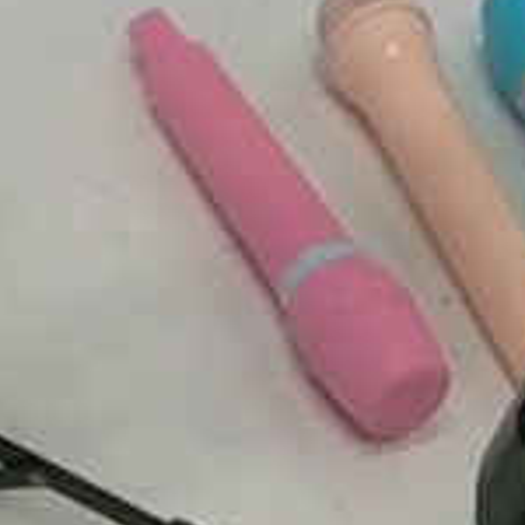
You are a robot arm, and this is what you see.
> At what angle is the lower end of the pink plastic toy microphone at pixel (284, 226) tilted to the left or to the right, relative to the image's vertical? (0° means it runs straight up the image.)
Right by 34°.
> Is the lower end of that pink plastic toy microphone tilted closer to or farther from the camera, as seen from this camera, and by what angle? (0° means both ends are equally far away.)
Closer by 44°.
